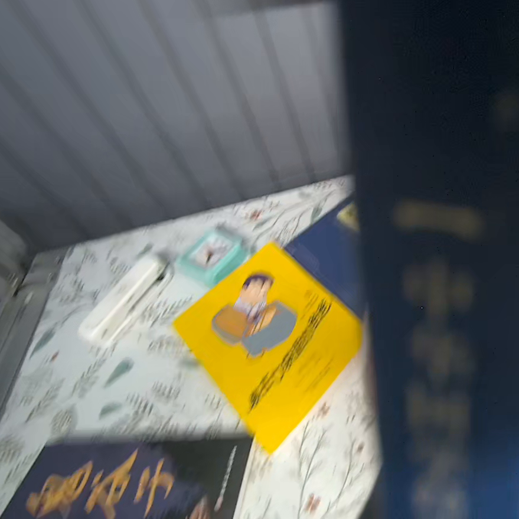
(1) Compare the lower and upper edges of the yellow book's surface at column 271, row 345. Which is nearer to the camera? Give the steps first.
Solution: Normal (right, down, forward): x=-0.36, y=-0.55, z=-0.75
Result: lower
